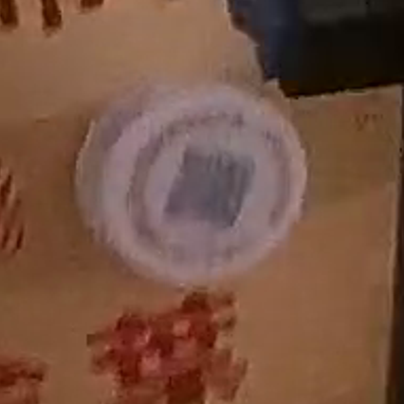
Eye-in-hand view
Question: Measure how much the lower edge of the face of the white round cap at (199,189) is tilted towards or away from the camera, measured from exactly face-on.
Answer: 13 deg away from the camera.

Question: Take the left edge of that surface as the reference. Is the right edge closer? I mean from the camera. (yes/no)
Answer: No.

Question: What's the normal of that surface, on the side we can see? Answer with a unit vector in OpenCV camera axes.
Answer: (0.33, 0.22, -0.92)

